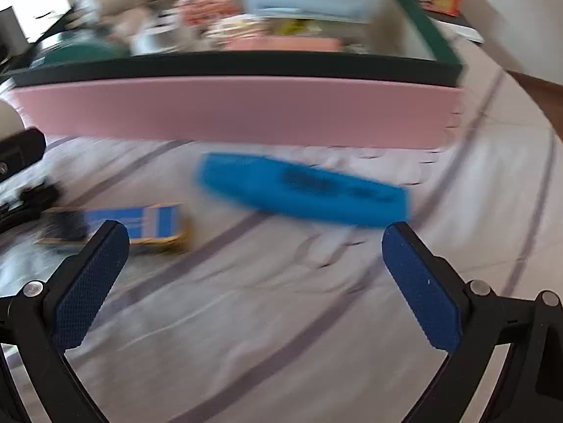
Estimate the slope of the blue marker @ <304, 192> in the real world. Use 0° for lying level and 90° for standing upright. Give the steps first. Ends: left <201, 167>; right <408, 212>
Axis, right to left (right, down, forward): x=-0.97, y=-0.23, z=0.08
Up: x=0.01, y=-0.47, z=-0.88
Result: 2 degrees
